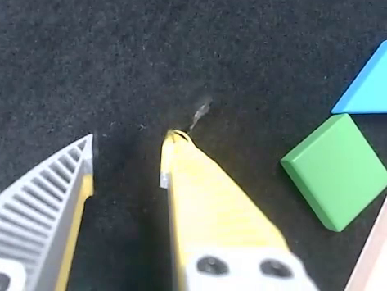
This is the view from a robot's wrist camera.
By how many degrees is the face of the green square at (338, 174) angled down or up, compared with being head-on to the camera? down by 4 degrees
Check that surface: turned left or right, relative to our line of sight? right
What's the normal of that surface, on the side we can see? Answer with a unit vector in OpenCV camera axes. (0.35, 0.01, -0.94)
